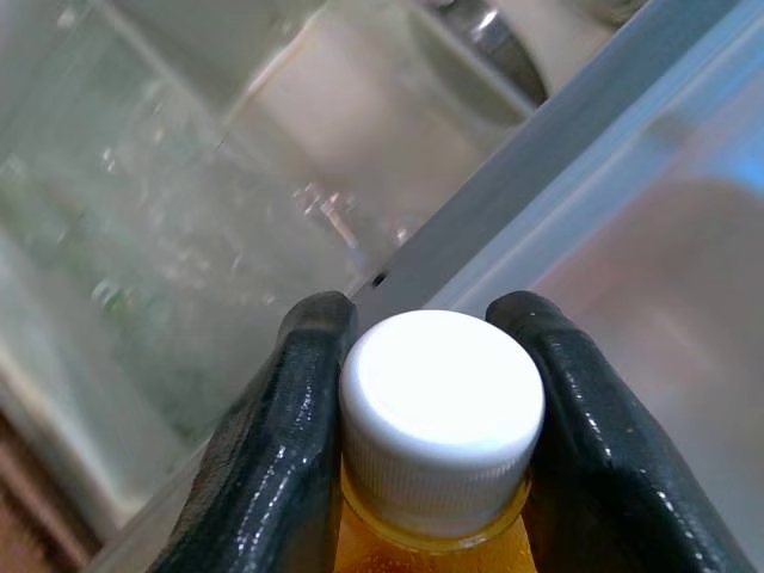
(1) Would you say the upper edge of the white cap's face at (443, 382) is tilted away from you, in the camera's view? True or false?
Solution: True
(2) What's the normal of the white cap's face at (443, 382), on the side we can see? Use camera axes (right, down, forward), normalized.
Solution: x=0.03, y=-0.73, z=-0.68
